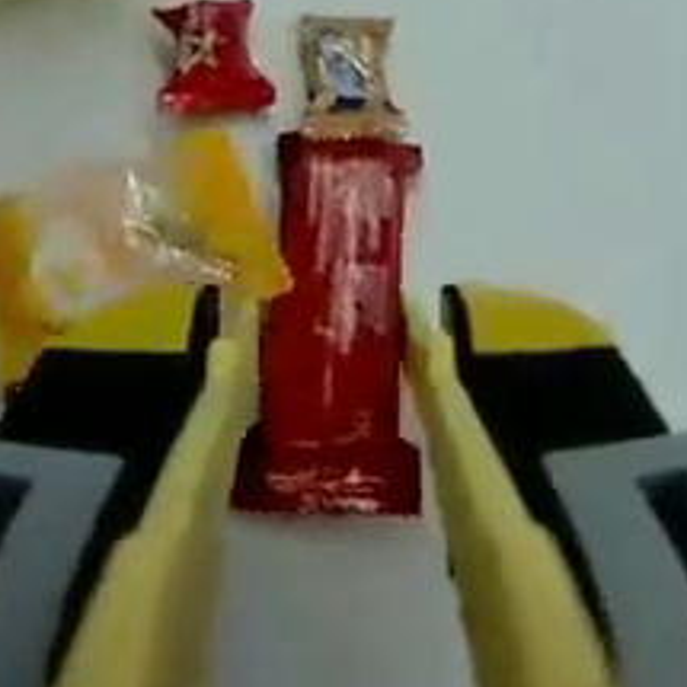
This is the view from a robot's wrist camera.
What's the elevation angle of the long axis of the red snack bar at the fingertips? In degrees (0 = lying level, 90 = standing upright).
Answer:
6°
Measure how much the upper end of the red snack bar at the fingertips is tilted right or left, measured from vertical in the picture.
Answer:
3° right
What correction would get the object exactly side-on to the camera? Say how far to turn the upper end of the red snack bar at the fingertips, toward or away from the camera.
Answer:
turn it 11° toward the camera
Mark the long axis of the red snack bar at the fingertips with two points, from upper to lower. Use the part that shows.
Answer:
x=345, y=137 and x=328, y=516
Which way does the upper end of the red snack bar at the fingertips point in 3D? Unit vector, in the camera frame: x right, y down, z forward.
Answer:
[0.04, -0.99, 0.15]
